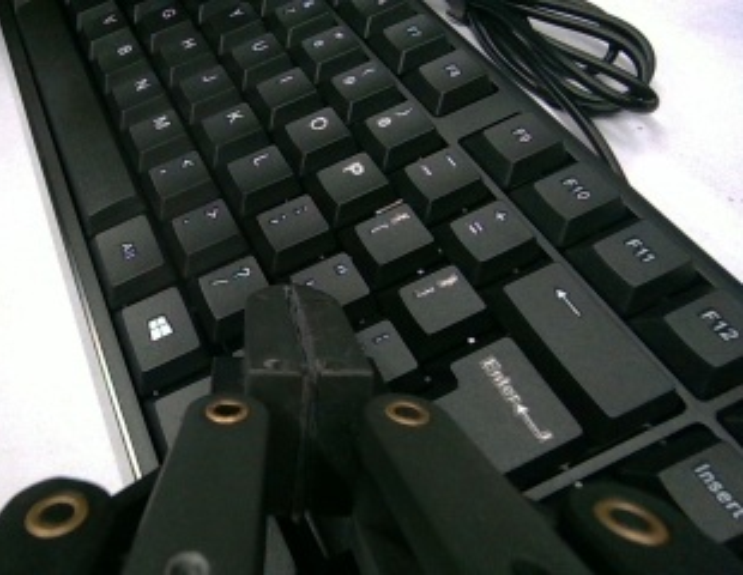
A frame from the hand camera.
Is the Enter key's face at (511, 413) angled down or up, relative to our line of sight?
Up.
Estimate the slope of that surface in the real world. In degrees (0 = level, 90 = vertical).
2°.
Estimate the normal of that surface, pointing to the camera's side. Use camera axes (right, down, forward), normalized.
[0.06, -0.47, -0.88]
